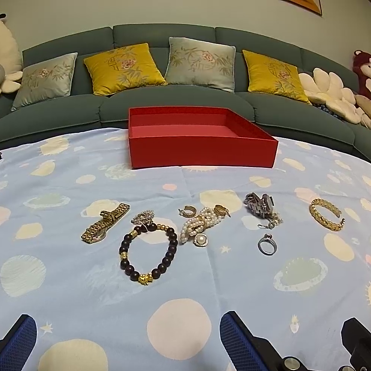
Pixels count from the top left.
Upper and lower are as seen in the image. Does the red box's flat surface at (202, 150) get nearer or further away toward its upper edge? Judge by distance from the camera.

Nearer

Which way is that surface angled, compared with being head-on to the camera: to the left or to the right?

Right

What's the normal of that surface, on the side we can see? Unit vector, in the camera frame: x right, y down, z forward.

[0.18, 0.51, -0.84]

